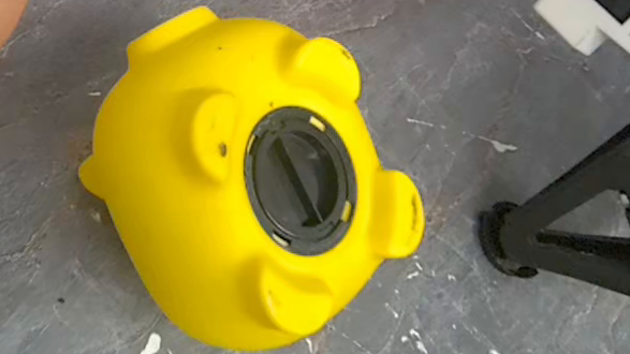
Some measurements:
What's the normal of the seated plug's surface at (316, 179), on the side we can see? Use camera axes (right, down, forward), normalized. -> [0.56, -0.14, -0.82]
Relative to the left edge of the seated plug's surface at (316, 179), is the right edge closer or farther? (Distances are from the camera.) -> Farther
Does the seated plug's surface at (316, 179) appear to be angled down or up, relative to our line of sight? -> Up
